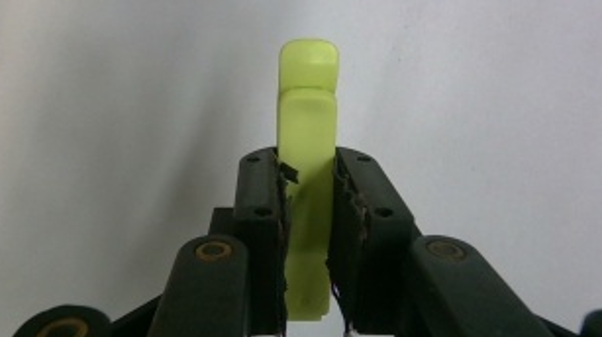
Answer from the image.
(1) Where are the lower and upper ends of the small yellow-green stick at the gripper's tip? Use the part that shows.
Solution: <307, 321> and <310, 39>
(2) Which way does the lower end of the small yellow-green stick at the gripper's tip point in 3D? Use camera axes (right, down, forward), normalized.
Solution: (0.00, 0.95, 0.30)
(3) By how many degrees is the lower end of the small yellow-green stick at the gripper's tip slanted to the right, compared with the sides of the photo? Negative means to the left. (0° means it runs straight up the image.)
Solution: -1
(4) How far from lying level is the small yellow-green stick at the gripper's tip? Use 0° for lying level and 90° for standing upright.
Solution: 13 degrees
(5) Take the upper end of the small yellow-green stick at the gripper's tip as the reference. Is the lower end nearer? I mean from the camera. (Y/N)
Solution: N
